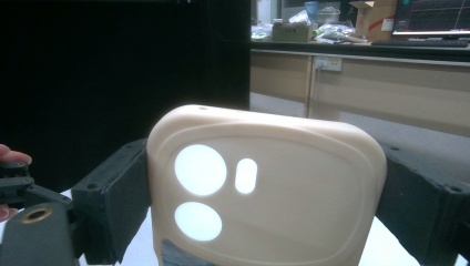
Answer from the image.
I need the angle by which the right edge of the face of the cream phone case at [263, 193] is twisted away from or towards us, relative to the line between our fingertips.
Towards by 8 degrees.
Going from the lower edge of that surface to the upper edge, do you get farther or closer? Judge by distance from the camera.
Closer.
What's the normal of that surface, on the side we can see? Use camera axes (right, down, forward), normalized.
(-0.13, 0.22, -0.97)
